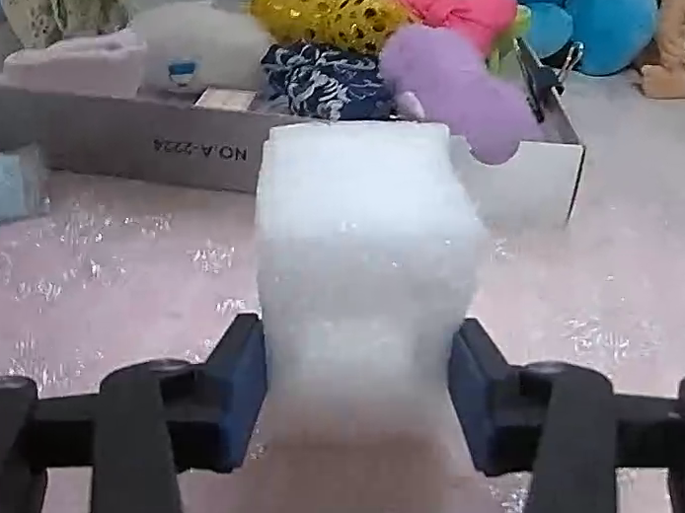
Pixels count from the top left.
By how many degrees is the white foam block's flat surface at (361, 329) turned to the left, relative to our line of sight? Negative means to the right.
-2
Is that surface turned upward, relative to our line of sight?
no
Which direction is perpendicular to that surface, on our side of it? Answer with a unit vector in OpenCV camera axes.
x=0.00, y=0.38, z=-0.93
